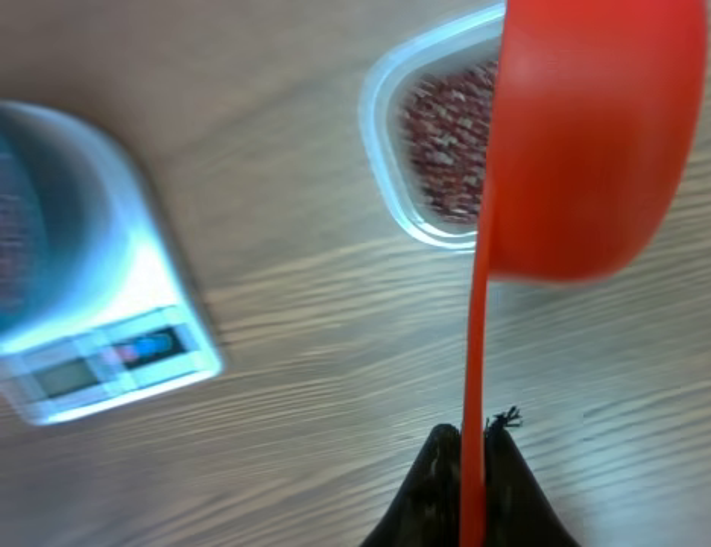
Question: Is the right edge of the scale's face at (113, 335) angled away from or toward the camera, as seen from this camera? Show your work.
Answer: Normal (right, down, forward): (-0.26, 0.30, -0.92)
Result: Toward the camera

